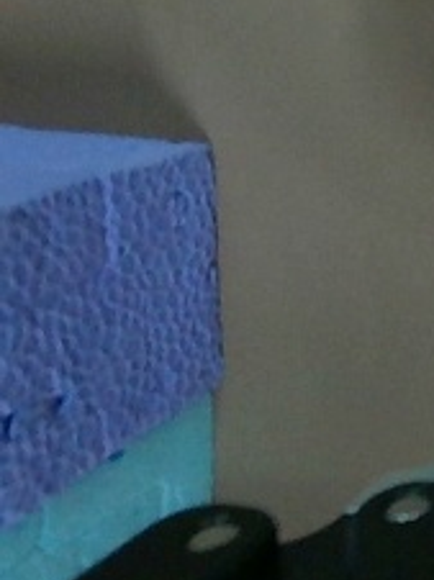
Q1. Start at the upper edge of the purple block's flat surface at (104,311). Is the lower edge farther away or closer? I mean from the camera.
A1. farther away

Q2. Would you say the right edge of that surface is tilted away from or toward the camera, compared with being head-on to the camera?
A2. away

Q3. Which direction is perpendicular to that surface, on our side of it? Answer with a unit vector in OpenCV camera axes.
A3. (0.81, 0.11, -0.58)

